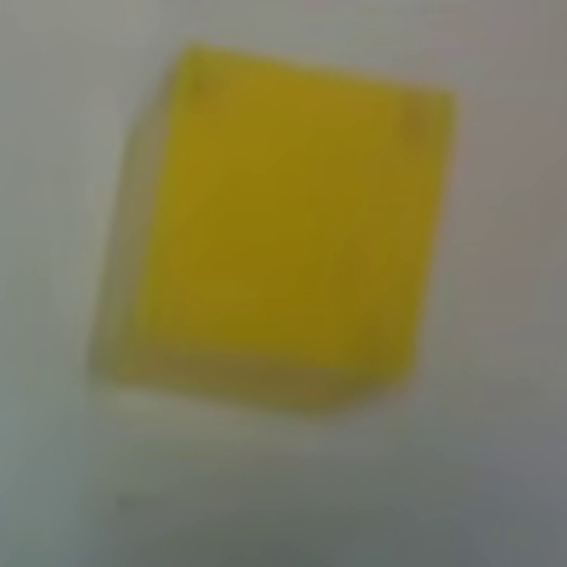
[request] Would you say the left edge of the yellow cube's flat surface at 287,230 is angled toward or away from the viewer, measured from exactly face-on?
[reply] toward
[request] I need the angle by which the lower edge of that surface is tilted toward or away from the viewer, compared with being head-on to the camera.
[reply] 17 degrees toward
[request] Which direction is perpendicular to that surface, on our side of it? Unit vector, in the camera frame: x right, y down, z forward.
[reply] [0.28, -0.25, -0.93]
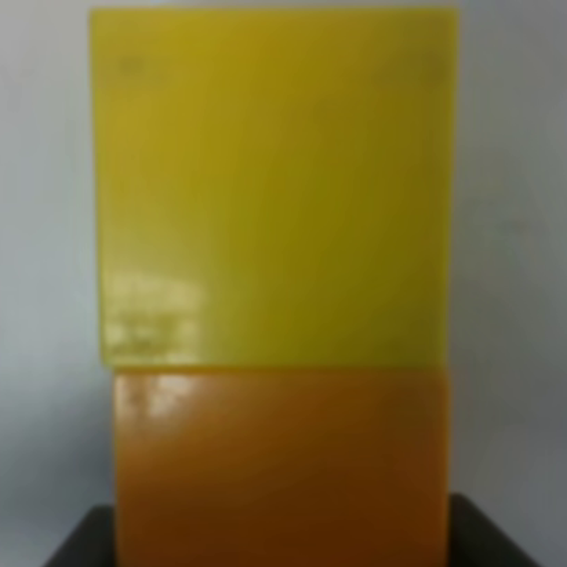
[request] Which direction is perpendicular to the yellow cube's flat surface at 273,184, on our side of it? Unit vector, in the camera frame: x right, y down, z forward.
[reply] [0.02, 0.07, -1.00]
